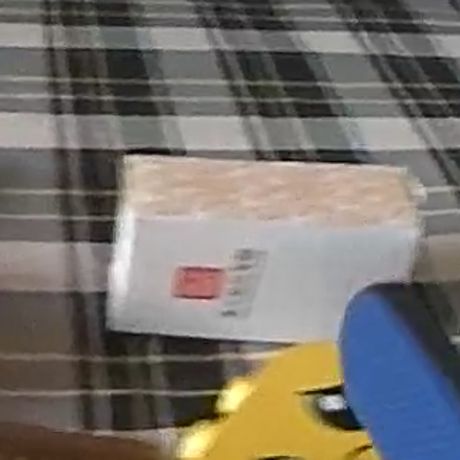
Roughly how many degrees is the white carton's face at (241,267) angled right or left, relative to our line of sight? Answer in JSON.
{"direction": "right", "degrees": 8}
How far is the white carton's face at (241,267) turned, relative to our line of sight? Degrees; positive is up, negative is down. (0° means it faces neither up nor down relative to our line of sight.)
-39
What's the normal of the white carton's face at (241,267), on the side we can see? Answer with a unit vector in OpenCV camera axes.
(0.10, 0.59, -0.80)
